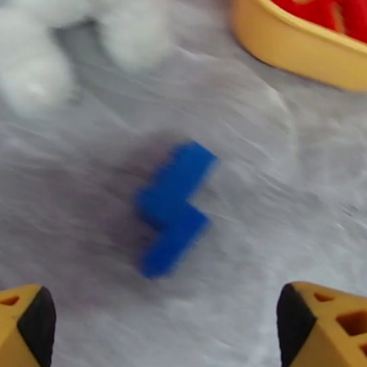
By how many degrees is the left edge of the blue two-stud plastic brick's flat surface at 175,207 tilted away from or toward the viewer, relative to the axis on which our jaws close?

toward the viewer by 5 deg

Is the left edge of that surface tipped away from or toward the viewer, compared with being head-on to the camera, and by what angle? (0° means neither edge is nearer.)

toward the viewer by 7 deg

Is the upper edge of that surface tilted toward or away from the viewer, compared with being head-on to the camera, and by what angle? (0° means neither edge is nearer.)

away from the viewer by 13 deg

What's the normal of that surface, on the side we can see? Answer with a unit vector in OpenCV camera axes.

(0.15, -0.29, -0.95)

